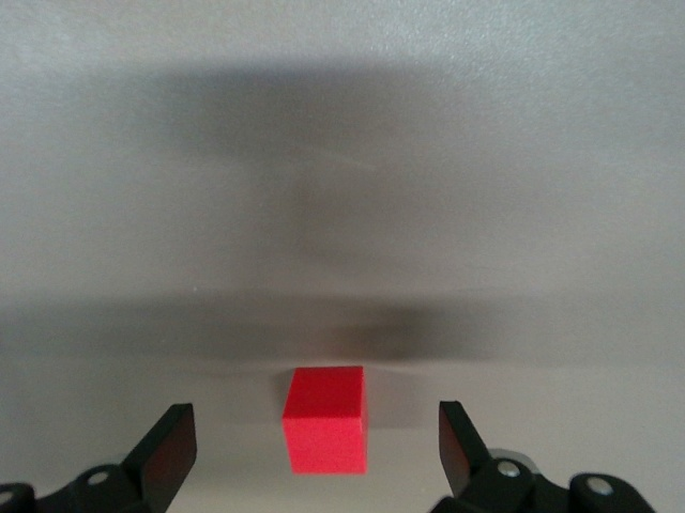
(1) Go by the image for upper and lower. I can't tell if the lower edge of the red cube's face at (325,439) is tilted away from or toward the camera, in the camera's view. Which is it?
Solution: Away.
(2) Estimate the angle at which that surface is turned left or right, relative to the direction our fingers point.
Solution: Left by 4°.
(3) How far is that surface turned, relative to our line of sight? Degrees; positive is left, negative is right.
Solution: 8
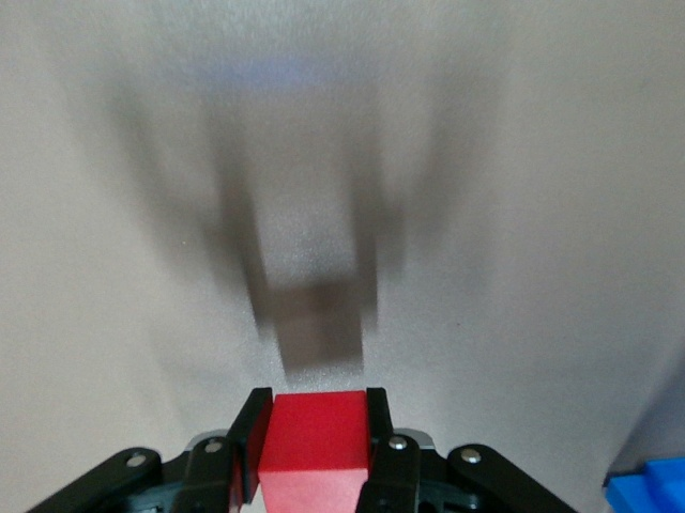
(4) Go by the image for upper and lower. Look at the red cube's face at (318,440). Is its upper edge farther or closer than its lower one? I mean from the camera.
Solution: Farther.
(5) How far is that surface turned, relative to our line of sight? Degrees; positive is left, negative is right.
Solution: 6
